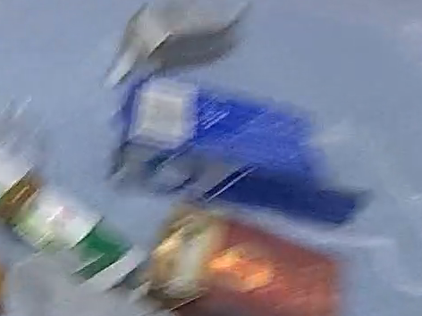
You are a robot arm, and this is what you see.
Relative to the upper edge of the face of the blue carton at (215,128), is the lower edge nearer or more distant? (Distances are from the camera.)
Nearer.
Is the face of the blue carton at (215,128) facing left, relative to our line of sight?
Nope.
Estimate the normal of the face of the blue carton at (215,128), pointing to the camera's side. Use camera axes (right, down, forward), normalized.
x=0.26, y=-0.64, z=-0.73
